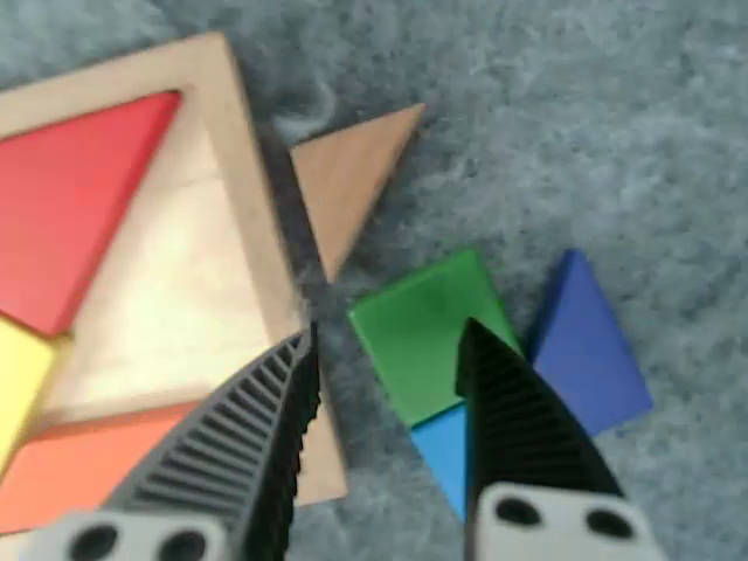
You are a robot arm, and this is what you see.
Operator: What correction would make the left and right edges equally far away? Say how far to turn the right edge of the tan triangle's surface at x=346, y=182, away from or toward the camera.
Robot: Turn it away from the camera by 5 deg
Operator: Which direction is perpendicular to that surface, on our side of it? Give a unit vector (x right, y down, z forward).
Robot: x=-0.04, y=0.11, z=-0.99
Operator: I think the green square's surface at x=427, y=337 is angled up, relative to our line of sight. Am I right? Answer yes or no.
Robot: No
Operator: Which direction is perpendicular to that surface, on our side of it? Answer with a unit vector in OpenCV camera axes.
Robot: x=-0.02, y=0.18, z=-0.98
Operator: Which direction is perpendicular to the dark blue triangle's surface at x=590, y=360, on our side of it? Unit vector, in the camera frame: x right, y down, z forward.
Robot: x=-0.02, y=0.17, z=-0.99
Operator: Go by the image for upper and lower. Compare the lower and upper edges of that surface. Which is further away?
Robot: The lower edge
